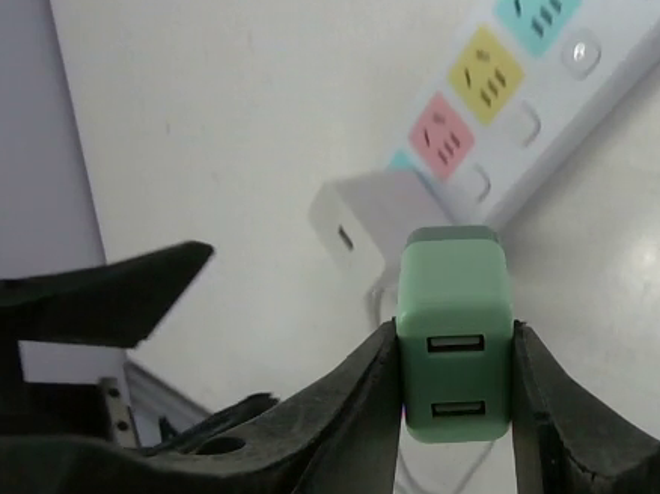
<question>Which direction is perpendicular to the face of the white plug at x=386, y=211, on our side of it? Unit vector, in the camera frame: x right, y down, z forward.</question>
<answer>x=0.35, y=-0.58, z=-0.74</answer>
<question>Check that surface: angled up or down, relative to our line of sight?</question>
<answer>up</answer>
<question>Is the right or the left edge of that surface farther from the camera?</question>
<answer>right</answer>
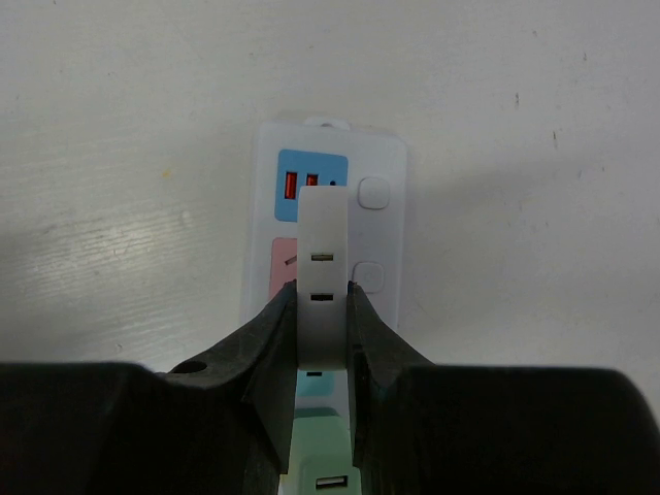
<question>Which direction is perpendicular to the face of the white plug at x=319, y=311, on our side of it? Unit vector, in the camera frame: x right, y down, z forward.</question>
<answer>x=0.10, y=0.05, z=-0.99</answer>
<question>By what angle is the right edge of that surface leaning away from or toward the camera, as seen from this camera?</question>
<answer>away by 4 deg</answer>
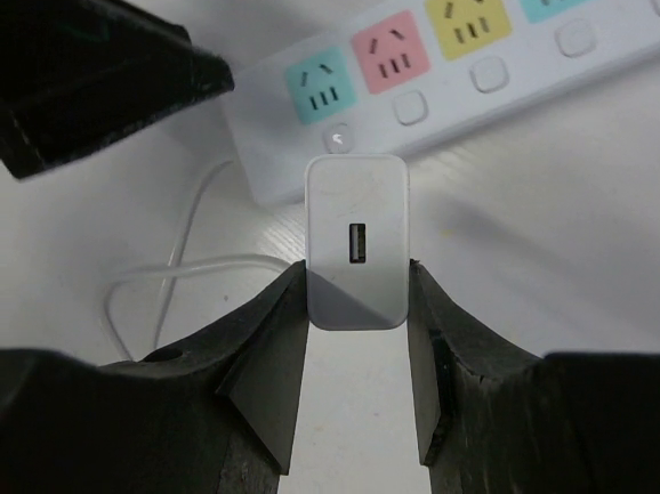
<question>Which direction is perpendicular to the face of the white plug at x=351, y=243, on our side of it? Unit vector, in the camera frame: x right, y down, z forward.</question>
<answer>x=-0.07, y=0.18, z=-0.98</answer>
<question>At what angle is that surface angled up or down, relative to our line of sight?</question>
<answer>down by 10 deg</answer>
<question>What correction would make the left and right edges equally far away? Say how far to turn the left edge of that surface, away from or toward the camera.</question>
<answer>turn it toward the camera by 1 deg</answer>
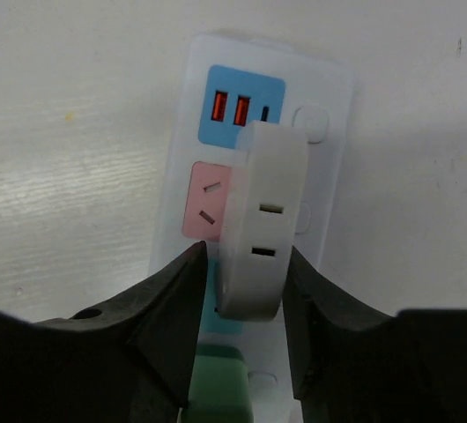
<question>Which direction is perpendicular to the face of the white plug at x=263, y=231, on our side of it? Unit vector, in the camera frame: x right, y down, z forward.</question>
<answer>x=0.07, y=0.19, z=-0.98</answer>
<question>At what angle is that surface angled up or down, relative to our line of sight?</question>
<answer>down by 14 deg</answer>
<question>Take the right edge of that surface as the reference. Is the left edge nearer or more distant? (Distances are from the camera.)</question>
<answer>nearer</answer>
